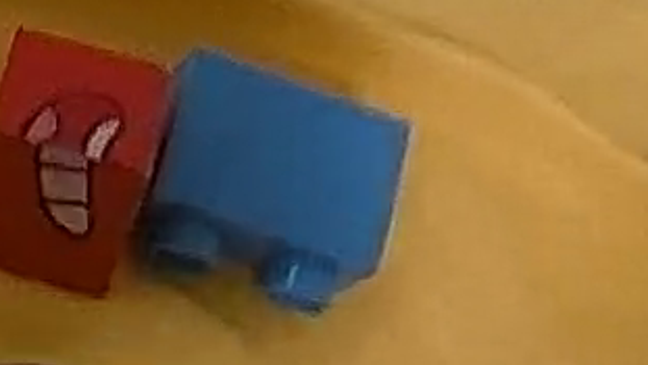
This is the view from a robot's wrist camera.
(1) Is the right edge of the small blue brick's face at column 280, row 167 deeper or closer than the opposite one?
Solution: deeper
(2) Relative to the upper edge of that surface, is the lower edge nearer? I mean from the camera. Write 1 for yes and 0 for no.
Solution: 1
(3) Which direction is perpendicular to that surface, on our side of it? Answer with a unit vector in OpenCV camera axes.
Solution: [0.45, -0.25, -0.86]
